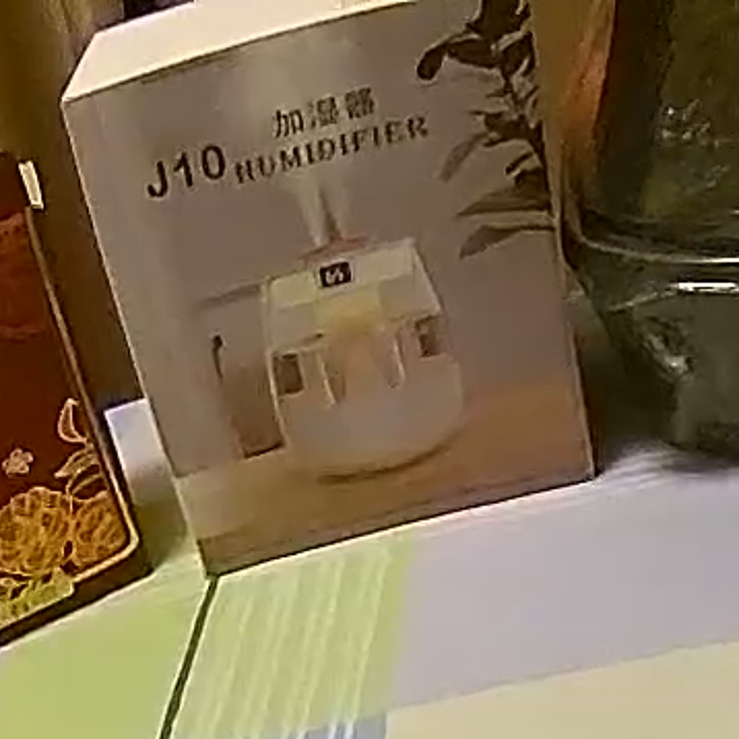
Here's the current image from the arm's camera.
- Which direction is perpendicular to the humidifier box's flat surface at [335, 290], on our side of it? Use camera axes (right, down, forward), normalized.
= (-0.02, 0.39, -0.92)
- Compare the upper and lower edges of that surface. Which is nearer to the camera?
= the upper edge
